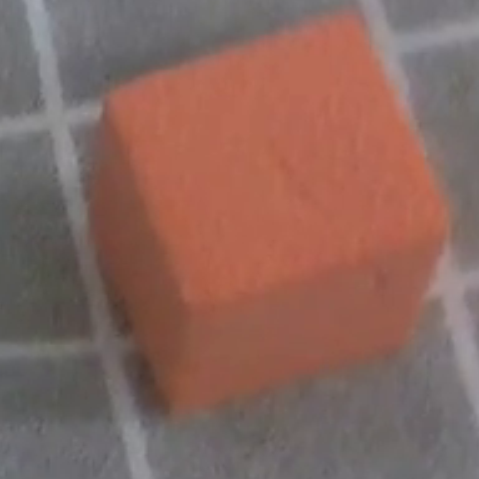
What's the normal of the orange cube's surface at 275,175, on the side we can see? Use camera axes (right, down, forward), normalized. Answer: (0.08, -0.42, -0.90)
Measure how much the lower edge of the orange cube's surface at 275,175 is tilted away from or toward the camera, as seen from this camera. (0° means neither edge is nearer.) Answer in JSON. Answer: {"direction": "toward", "degrees": 27}
